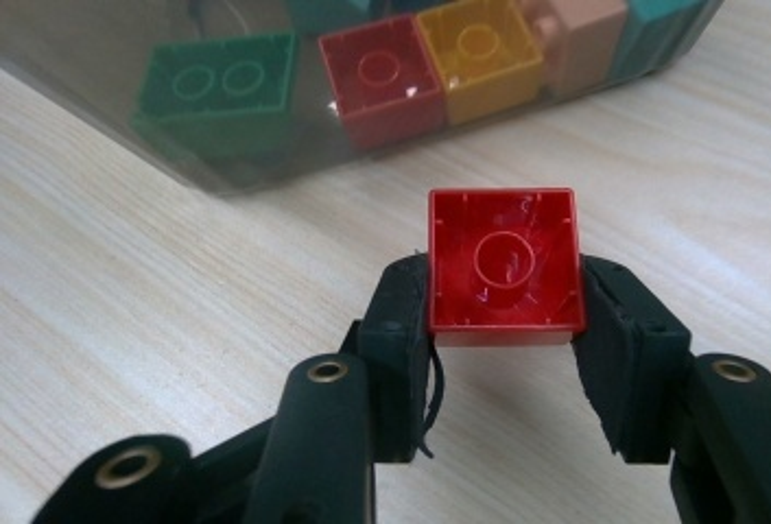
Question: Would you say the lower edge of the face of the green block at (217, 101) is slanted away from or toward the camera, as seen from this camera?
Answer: Away

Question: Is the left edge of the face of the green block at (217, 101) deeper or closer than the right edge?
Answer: Closer

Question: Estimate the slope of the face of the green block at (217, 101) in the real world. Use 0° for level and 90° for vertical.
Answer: 86 degrees

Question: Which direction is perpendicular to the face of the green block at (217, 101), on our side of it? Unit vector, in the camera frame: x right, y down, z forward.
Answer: (0.28, 0.90, -0.34)

